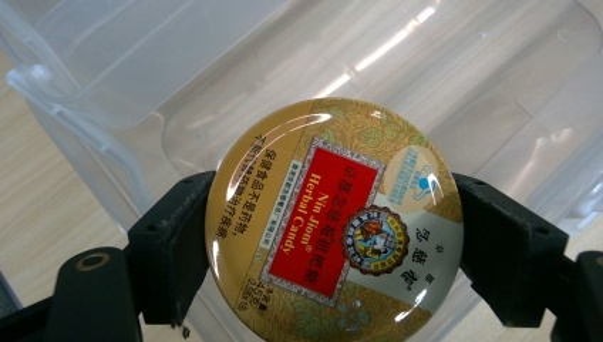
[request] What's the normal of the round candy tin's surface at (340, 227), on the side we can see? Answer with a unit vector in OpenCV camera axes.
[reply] x=0.00, y=-0.10, z=-1.00
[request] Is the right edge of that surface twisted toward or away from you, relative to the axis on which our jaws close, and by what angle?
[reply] 0°
